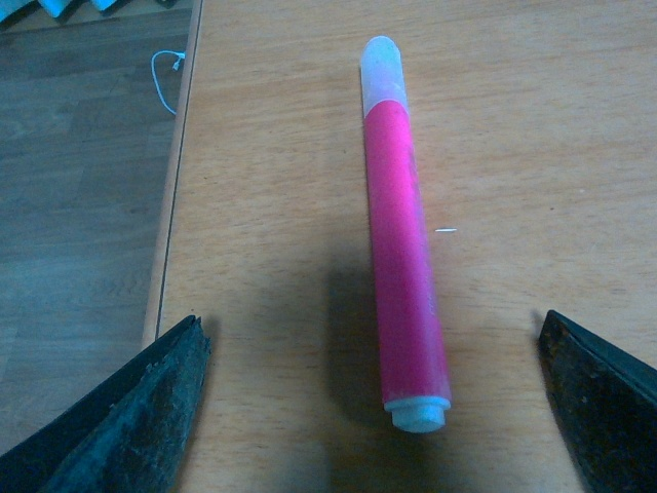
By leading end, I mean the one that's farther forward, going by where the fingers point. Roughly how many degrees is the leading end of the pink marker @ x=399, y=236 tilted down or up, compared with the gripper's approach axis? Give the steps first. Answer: Ends: upper x=376, y=37; lower x=421, y=432
Axis, lower to upper (right, down, forward): [-0.01, -0.86, 0.51]
Fingers: [0.00, -0.49, 0.87]
Result: Up by 30 deg
